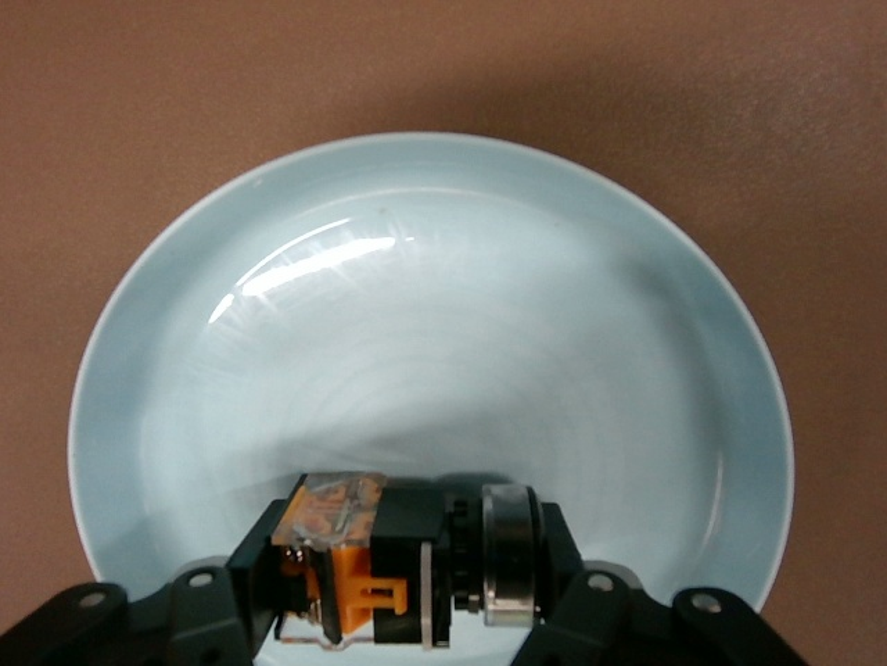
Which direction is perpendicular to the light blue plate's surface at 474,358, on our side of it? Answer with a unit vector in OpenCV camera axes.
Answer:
[-0.06, 0.26, -0.96]
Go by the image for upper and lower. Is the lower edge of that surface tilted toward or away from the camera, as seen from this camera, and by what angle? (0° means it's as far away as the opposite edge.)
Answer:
18° away.
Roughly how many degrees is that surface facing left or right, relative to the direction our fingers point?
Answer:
3° left.
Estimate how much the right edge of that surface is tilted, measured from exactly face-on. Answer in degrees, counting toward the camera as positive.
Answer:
0
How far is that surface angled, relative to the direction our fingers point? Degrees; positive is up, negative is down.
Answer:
-11
